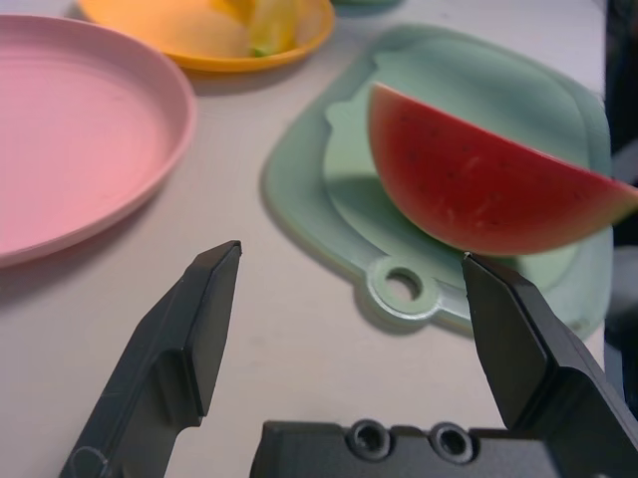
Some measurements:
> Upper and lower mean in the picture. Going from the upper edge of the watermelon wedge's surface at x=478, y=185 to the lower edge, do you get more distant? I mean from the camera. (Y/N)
Y
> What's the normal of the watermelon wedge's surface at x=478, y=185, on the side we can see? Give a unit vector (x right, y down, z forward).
(-0.42, 0.37, -0.83)
